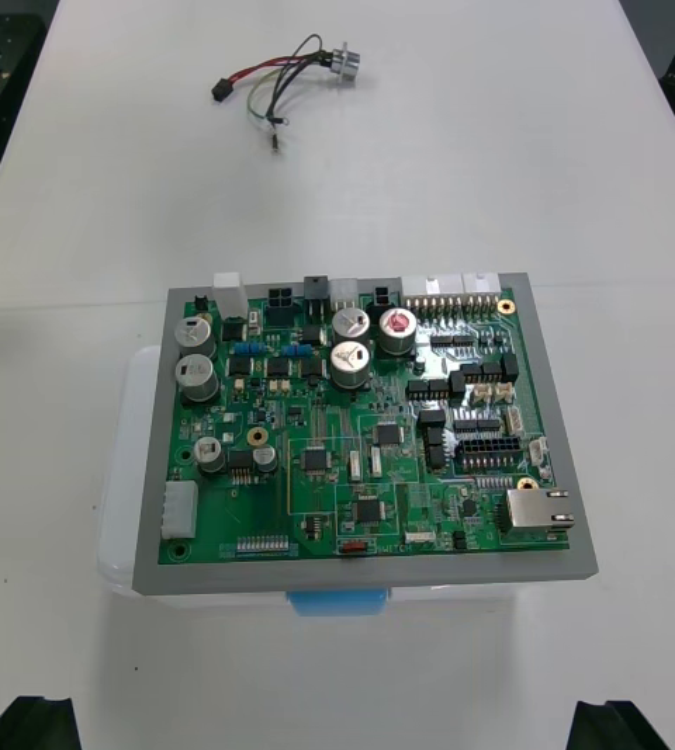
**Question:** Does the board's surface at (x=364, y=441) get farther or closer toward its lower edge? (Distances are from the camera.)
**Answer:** Closer

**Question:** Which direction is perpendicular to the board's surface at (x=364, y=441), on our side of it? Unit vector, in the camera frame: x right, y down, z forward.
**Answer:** [-0.03, -0.53, -0.85]

